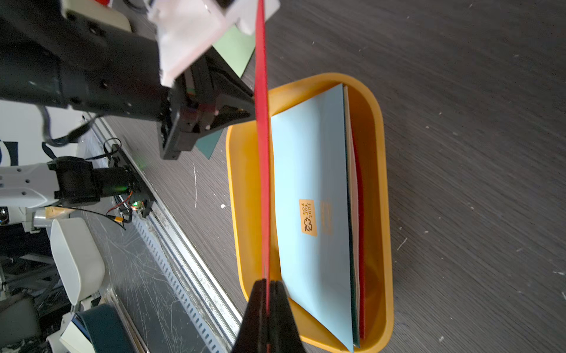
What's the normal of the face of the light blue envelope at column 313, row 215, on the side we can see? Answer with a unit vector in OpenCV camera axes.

(-0.82, 0.09, -0.56)

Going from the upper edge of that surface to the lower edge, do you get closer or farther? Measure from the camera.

Farther

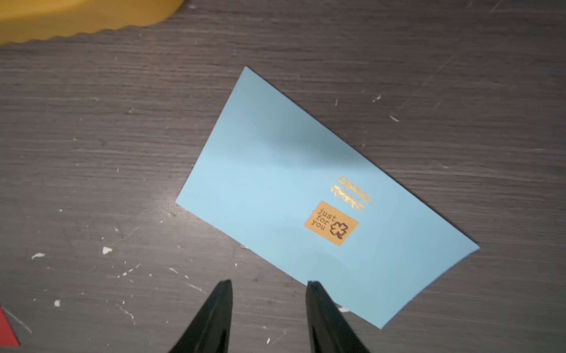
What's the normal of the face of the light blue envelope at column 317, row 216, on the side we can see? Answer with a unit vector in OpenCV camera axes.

(-0.04, 0.35, -0.94)

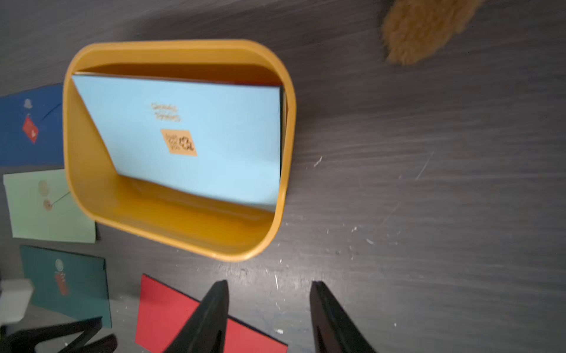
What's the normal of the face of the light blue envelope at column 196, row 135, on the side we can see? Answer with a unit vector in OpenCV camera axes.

(-0.26, 0.50, -0.83)

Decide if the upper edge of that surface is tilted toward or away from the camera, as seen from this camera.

Toward the camera

